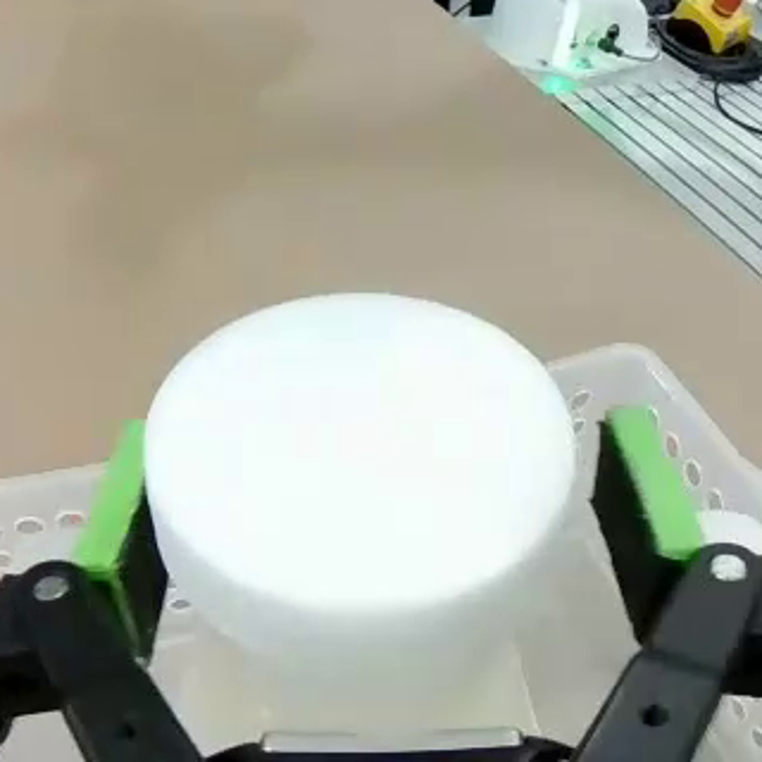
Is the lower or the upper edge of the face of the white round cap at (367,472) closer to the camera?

Lower.

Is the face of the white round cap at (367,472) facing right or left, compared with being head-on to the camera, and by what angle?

3 degrees left.

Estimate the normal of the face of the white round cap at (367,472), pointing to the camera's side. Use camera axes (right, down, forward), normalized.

x=-0.03, y=-0.67, z=-0.74

